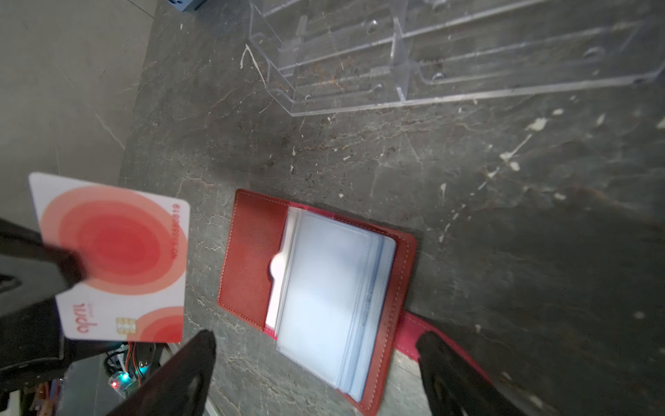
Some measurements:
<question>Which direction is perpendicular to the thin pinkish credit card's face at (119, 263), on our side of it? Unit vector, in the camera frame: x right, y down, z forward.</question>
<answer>x=0.23, y=0.41, z=-0.88</answer>
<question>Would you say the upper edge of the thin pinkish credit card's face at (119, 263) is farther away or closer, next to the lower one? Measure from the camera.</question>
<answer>Closer</answer>
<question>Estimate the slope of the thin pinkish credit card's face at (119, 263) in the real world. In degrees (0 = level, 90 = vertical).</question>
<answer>54°</answer>
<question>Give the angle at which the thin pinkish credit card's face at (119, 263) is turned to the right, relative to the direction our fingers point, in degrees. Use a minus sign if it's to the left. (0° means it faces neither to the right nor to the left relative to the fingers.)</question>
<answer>9</answer>
